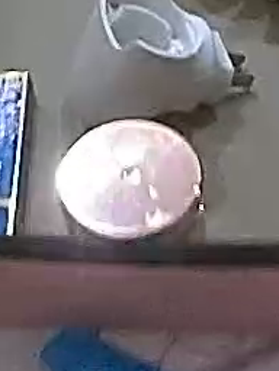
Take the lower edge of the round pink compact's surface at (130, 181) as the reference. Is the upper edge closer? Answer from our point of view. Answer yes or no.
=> no
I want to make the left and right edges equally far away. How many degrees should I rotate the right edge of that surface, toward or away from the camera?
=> turn it 7° away from the camera
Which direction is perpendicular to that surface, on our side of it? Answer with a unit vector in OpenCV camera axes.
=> (-0.09, -0.53, -0.84)
